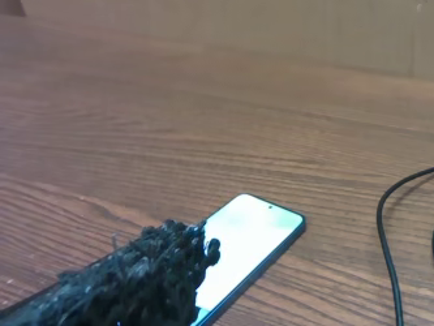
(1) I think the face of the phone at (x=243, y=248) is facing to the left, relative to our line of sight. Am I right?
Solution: yep
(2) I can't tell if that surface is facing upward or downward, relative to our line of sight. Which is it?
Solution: up
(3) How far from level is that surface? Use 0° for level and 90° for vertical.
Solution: 1 deg
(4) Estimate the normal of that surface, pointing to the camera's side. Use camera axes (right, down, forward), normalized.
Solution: [-0.18, -0.82, -0.54]
